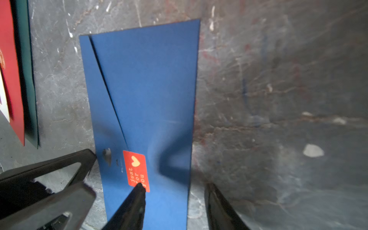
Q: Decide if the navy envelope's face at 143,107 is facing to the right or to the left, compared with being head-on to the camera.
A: to the left
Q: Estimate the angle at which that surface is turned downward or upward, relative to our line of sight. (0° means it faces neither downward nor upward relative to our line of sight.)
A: downward by 15 degrees
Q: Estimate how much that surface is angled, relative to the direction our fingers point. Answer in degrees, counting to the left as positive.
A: 23
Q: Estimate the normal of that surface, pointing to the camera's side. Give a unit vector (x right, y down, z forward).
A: (-0.35, 0.25, -0.90)
